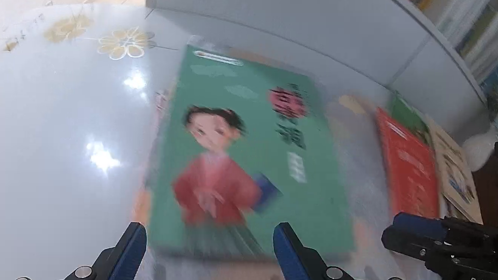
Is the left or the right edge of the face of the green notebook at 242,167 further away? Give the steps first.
Normal (right, down, forward): [0.35, -0.56, -0.75]
Result: The right edge.
